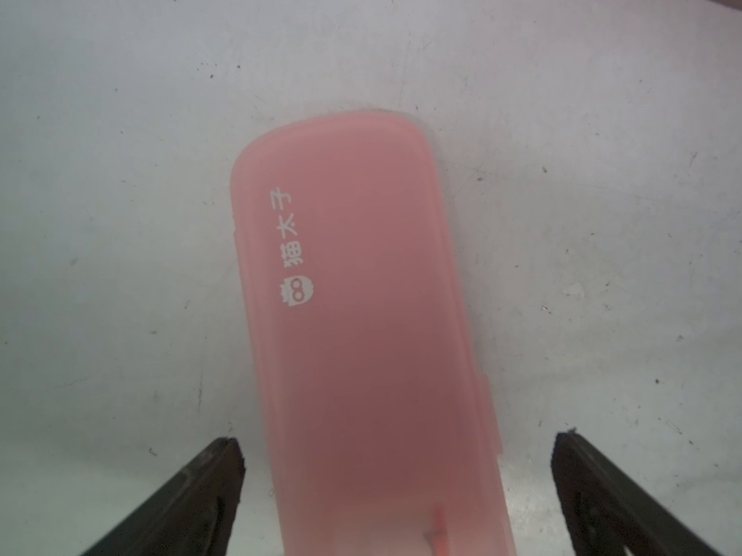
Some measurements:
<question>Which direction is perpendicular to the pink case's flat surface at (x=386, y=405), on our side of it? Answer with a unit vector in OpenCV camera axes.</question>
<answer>(0.01, -0.01, -1.00)</answer>
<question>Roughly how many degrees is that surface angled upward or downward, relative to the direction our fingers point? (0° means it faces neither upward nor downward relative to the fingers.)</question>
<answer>31 degrees upward</answer>
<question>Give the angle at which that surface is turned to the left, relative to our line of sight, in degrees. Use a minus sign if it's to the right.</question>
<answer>-3</answer>
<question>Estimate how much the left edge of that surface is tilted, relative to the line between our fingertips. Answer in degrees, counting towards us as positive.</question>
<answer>3</answer>
